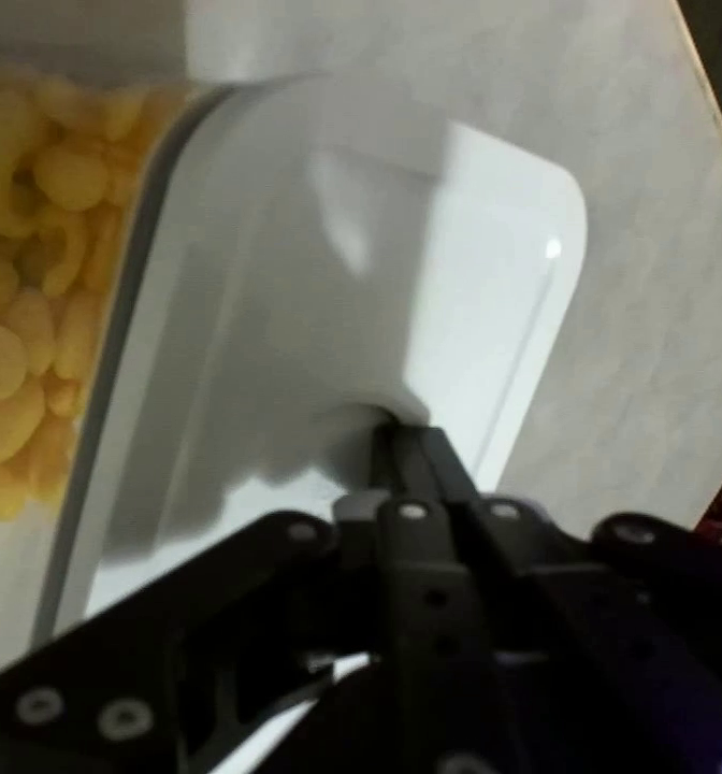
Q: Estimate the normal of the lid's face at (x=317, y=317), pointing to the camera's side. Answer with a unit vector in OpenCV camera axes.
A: (0.56, 0.40, -0.73)
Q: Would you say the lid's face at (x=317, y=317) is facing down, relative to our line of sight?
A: Yep
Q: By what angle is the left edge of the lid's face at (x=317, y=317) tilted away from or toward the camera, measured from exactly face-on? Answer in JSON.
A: {"direction": "toward", "degrees": 33}
